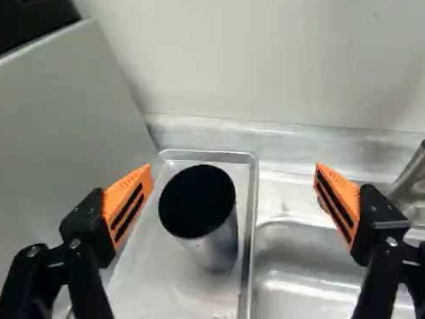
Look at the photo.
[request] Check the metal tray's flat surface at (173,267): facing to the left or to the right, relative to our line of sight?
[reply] left
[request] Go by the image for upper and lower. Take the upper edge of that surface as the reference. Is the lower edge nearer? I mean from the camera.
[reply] yes
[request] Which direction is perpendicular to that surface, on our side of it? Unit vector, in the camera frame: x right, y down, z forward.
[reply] [-0.14, -0.64, -0.76]
